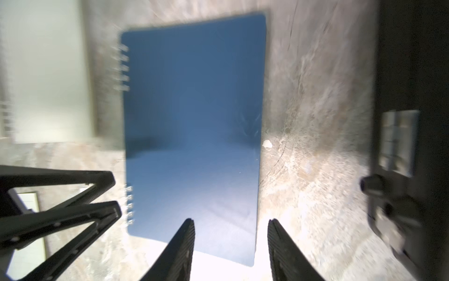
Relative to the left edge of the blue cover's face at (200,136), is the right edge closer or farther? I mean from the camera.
Closer
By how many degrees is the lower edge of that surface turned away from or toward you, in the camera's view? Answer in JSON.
{"direction": "away", "degrees": 6}
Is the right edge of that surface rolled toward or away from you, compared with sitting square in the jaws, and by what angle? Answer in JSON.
{"direction": "toward", "degrees": 14}
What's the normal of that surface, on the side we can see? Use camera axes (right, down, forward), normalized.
x=-0.26, y=0.12, z=-0.96
